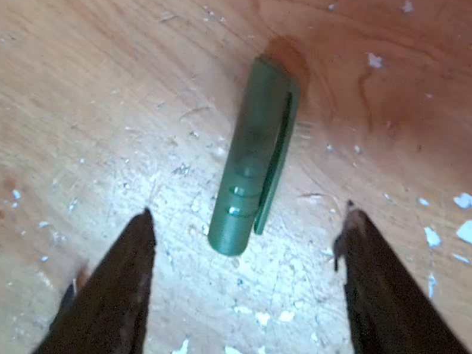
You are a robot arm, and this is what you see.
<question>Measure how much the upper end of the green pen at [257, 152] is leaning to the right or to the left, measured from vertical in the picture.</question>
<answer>right by 15°</answer>
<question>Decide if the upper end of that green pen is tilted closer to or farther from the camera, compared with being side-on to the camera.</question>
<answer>closer</answer>
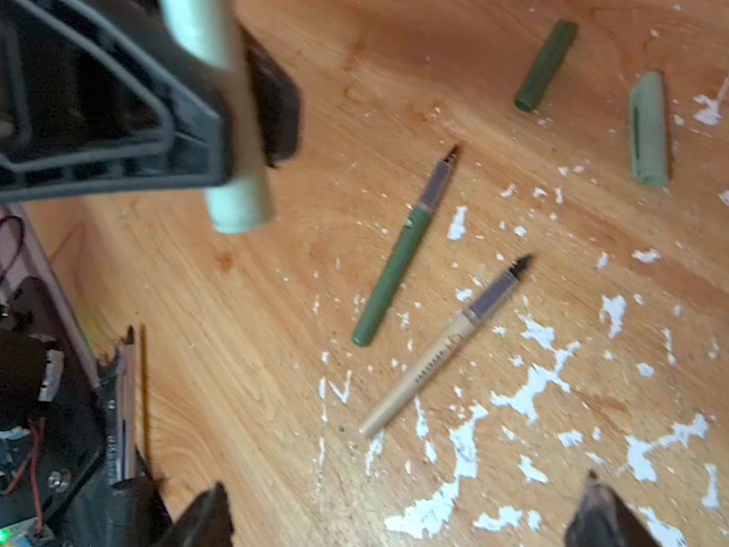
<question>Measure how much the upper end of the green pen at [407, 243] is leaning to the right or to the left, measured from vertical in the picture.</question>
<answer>right by 26°</answer>
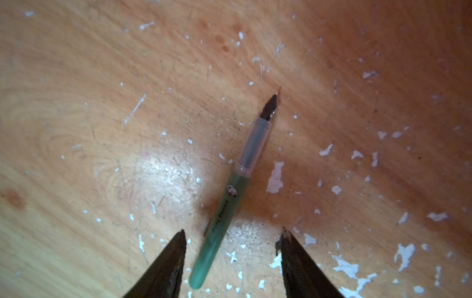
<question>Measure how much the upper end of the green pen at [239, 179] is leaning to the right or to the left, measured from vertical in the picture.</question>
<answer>right by 23°</answer>
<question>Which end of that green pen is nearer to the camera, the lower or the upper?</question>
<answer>upper</answer>
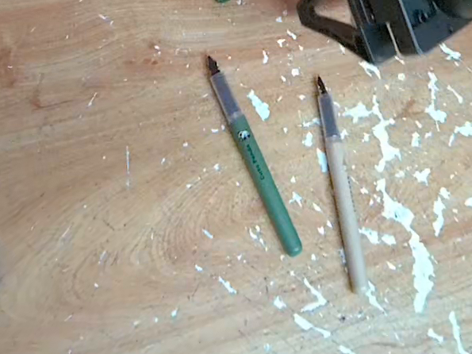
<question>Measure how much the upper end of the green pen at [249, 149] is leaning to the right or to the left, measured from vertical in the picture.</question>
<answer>left by 25°</answer>
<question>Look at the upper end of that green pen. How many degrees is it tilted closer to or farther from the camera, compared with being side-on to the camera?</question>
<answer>farther by 6°</answer>
